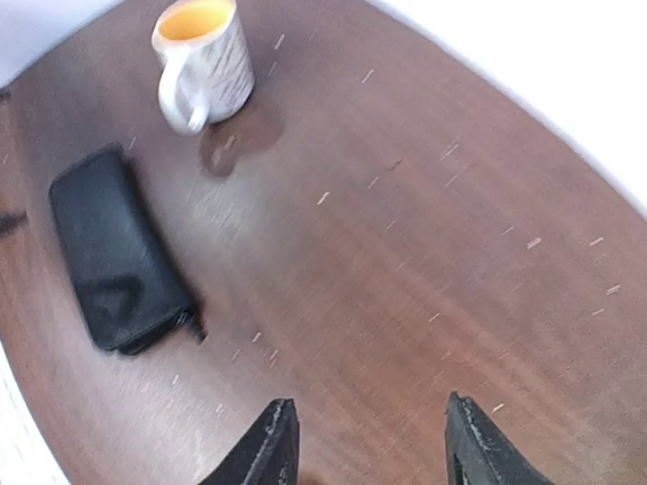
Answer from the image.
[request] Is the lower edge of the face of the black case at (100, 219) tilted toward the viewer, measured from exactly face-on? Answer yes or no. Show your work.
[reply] Normal (right, down, forward): x=-0.01, y=-0.37, z=-0.93
Result: yes
